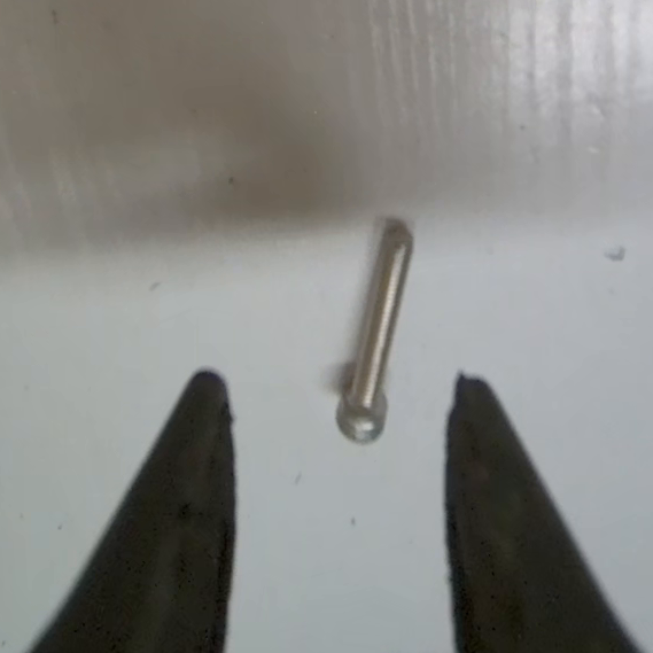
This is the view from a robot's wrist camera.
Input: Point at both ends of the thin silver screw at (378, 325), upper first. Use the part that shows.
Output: (400, 219) and (354, 441)
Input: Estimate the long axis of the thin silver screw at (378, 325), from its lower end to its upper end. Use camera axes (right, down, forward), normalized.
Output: [0.18, -0.82, -0.55]
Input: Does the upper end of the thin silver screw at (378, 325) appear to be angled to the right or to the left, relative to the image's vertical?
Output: right
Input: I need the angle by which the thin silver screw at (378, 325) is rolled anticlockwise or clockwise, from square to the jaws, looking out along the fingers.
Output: 11 degrees clockwise
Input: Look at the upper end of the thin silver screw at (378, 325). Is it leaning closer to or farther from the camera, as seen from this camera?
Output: closer
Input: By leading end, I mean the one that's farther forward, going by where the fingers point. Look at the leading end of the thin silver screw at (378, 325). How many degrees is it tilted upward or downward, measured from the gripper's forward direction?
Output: 75 degrees up
